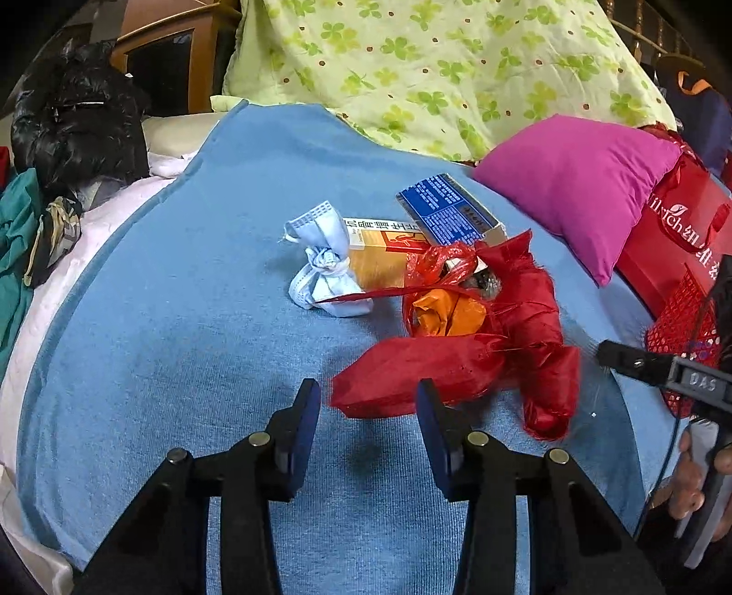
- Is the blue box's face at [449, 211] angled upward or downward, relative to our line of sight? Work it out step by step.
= Normal (right, down, forward): x=-0.33, y=-0.49, z=-0.80
Result: upward
